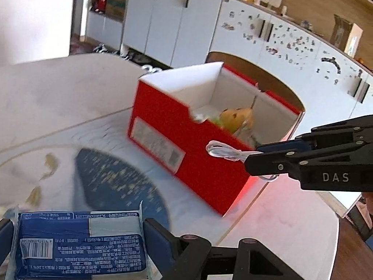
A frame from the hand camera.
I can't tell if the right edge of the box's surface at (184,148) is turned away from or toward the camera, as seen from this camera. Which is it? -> toward the camera
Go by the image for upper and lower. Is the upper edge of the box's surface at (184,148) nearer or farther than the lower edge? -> nearer
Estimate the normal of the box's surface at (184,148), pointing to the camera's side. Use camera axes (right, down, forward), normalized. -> (-0.55, 0.28, -0.79)
